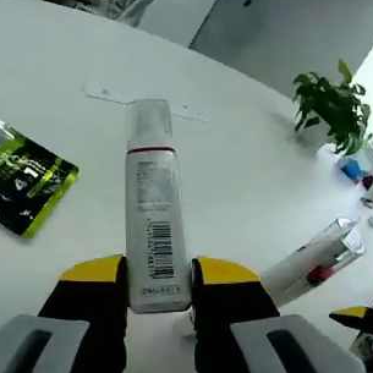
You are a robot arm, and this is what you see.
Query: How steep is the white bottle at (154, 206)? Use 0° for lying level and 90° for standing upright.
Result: 12 degrees
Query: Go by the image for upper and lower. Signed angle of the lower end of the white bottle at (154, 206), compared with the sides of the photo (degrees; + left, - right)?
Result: -2
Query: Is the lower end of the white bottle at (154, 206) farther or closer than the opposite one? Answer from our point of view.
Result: Closer
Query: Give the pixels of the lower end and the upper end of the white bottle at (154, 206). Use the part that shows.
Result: (159, 312) and (150, 99)
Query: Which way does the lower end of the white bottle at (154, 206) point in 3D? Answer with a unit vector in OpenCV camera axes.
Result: (0.10, 0.87, -0.47)
